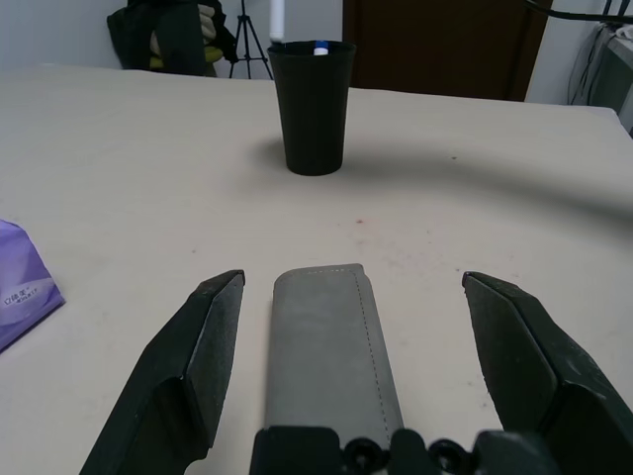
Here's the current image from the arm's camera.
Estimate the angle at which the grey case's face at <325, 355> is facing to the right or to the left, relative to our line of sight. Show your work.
Normal (right, down, forward): [-0.04, -0.81, -0.59]
Result: Left by 1°
